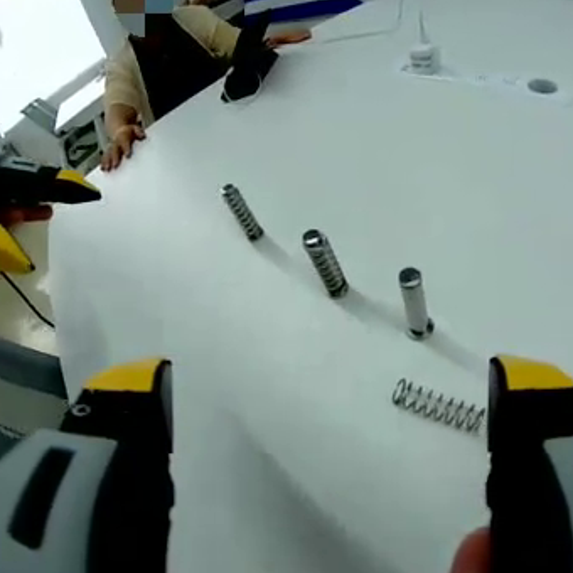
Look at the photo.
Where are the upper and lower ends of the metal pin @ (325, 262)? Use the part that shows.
(309, 230) and (341, 295)
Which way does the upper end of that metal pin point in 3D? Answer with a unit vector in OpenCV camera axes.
x=-0.38, y=-0.58, z=-0.73
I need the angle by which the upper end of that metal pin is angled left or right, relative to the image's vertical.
left by 26°
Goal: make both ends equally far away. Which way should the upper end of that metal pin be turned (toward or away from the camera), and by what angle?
turn it away from the camera by 47°
